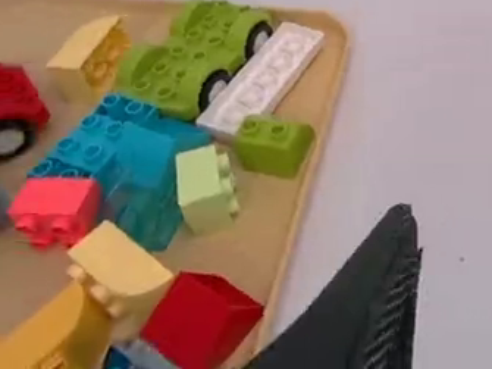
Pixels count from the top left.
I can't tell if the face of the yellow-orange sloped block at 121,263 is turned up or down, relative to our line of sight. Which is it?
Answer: Up
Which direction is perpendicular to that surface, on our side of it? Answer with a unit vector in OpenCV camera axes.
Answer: x=-0.21, y=-0.52, z=-0.83
